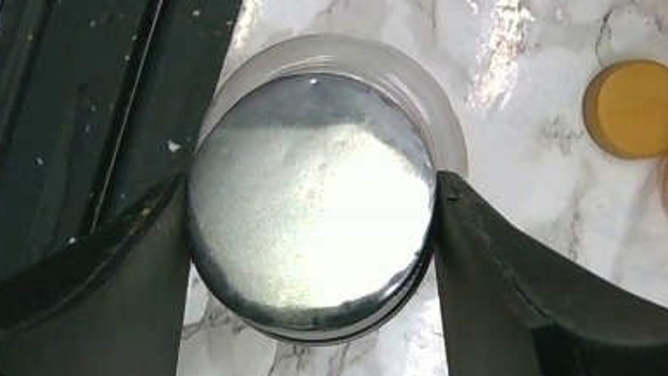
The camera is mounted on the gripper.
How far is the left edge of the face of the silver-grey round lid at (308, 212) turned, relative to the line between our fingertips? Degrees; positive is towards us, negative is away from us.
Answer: -3
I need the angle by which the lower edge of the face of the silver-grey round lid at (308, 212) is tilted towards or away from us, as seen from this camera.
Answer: Towards by 7 deg
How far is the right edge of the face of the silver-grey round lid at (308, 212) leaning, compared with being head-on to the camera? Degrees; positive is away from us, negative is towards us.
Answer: -6
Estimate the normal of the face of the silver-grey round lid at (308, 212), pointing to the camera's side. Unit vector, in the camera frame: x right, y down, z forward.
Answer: [-0.07, -0.16, -0.98]
